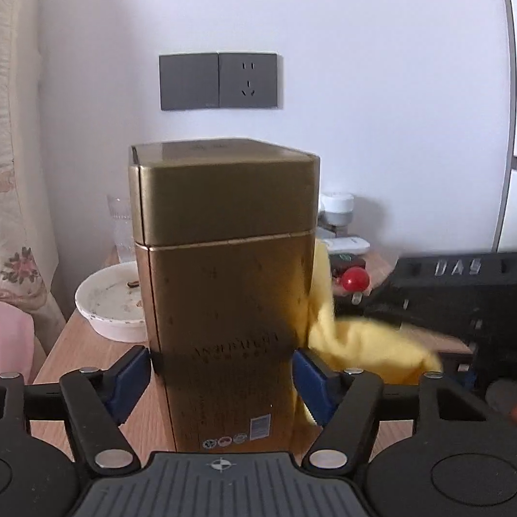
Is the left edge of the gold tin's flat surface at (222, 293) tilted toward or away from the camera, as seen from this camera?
Toward.
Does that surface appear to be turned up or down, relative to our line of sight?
Down.
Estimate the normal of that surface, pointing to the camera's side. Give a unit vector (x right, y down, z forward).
x=0.32, y=0.30, z=-0.90
